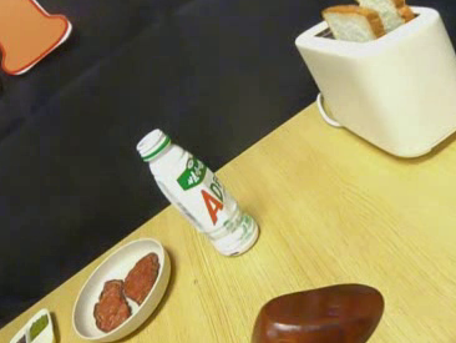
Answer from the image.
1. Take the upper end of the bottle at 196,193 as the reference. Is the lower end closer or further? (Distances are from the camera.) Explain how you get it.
Ends: lower 249,249; upper 144,135
Axis, upper to lower (right, down, forward): (0.58, 0.76, 0.28)
Result: further
